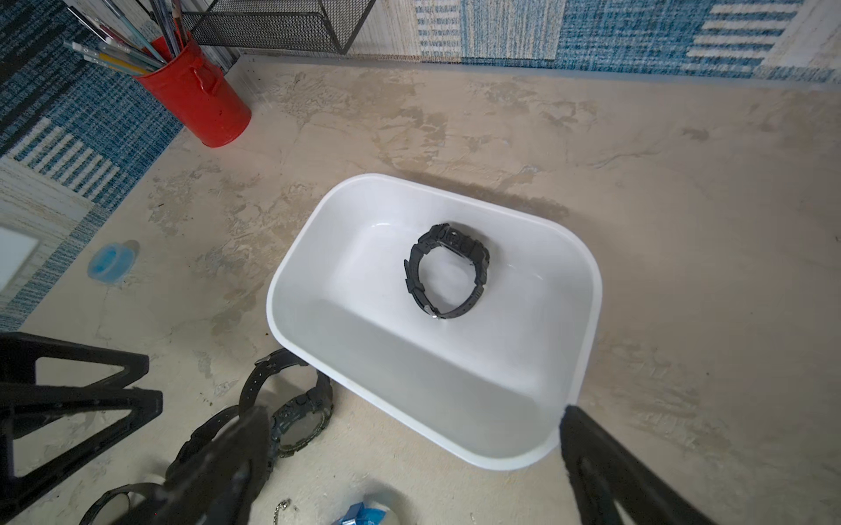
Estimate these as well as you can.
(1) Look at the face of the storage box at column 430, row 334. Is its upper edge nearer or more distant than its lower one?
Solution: More distant
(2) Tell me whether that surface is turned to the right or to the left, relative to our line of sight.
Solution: To the left
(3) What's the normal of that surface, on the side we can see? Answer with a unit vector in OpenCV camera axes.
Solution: x=-0.20, y=-0.42, z=-0.89
